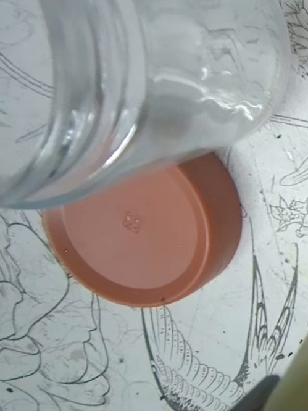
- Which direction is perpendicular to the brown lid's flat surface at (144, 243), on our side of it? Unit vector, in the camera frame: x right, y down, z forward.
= [-0.62, 0.29, -0.73]
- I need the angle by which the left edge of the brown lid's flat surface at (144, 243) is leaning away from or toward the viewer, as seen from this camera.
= 42 degrees away
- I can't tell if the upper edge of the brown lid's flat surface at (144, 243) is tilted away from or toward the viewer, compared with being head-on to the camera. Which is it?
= toward
